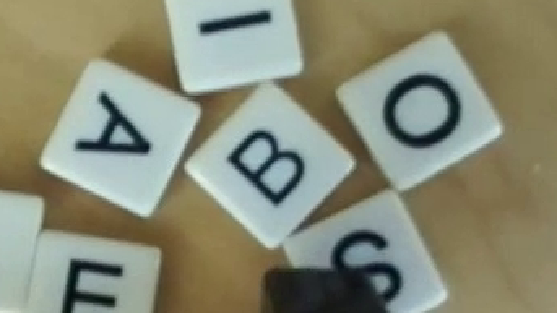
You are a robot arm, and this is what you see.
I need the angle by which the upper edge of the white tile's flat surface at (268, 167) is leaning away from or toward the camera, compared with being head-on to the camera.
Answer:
3° away.
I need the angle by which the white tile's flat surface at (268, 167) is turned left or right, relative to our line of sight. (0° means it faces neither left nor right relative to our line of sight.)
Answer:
7° right.
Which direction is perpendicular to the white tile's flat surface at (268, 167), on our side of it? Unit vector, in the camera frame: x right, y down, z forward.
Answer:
x=0.13, y=-0.07, z=-0.99
